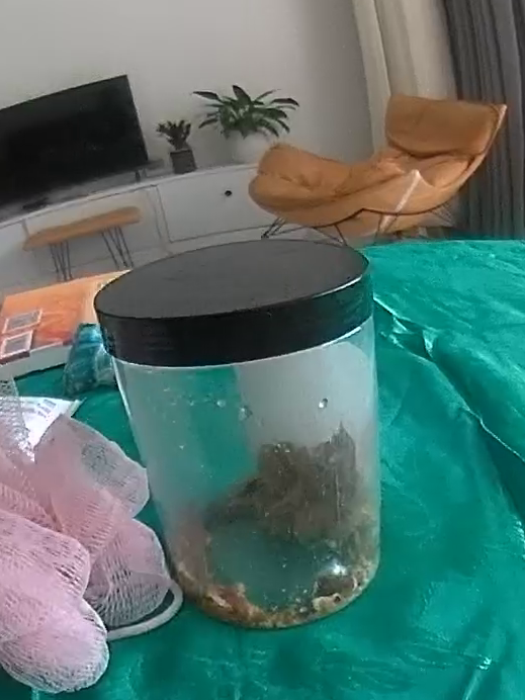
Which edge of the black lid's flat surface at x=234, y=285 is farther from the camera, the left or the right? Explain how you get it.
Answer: Normal (right, down, forward): [-0.13, -0.91, -0.40]
Result: Left.
